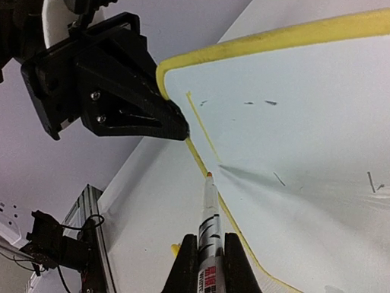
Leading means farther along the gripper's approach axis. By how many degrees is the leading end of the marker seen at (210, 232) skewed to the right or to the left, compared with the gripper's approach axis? 0°
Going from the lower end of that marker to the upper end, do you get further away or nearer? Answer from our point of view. further away
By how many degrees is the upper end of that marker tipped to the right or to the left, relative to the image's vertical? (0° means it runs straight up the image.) right by 1°
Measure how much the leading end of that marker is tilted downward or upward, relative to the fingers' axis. down by 11°
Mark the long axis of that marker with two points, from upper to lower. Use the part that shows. (211, 172) and (210, 292)
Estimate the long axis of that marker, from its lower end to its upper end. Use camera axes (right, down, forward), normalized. x=0.06, y=-0.40, z=0.91
